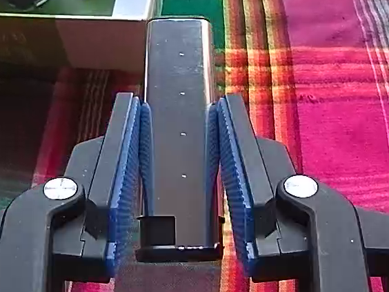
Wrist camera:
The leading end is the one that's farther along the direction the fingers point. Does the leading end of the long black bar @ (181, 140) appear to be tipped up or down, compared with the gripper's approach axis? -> Up.
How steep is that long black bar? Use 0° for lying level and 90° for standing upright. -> 3°.
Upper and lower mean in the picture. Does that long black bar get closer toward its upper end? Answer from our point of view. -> No.
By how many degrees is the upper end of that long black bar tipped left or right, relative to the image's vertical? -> 1° left.
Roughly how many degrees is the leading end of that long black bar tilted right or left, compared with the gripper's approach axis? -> 0°.
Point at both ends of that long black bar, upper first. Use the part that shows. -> (179, 18) and (182, 261)
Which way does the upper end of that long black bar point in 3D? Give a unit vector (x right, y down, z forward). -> [-0.03, -0.93, 0.37]
